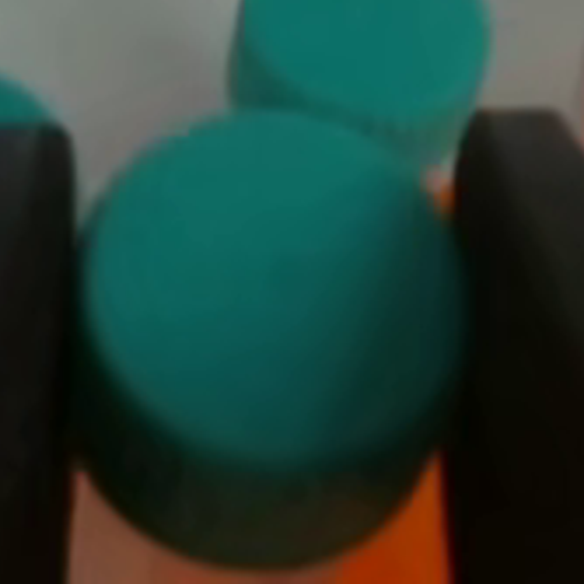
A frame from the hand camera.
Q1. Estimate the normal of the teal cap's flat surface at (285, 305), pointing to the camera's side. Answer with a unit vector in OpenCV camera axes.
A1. [0.10, -0.53, -0.84]

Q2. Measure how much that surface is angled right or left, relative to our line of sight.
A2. right by 7°

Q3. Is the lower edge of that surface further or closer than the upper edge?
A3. closer

